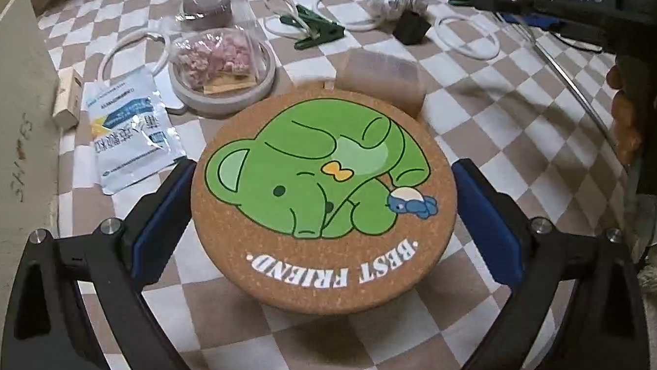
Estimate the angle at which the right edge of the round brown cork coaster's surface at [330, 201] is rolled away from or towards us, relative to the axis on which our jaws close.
1 degree away.
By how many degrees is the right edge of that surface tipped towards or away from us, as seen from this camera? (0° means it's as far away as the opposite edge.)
3 degrees away.
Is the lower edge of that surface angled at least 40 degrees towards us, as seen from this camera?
No.
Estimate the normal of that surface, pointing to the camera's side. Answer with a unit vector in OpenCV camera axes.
x=0.04, y=-0.52, z=-0.85
